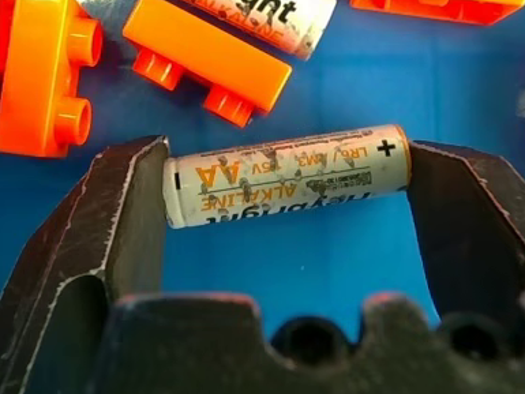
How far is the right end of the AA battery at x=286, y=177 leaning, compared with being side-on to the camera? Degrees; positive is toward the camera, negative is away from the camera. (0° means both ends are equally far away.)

-5

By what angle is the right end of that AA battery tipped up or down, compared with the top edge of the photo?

Up by 10°

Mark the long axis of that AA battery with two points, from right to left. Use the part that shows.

x=412, y=154 and x=163, y=199

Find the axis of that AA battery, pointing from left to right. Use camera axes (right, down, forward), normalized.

[0.98, -0.18, 0.03]

